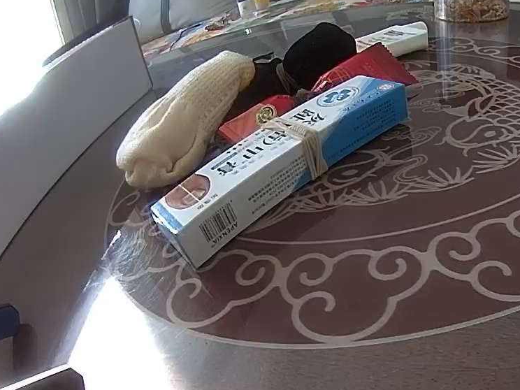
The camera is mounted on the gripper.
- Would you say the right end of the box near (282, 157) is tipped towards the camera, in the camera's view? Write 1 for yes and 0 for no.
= 0
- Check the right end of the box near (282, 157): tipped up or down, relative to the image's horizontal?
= Up.
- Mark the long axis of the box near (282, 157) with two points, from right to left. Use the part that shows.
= (401, 82) and (172, 247)
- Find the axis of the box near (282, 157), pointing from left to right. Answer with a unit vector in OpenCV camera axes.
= [0.76, -0.57, 0.31]
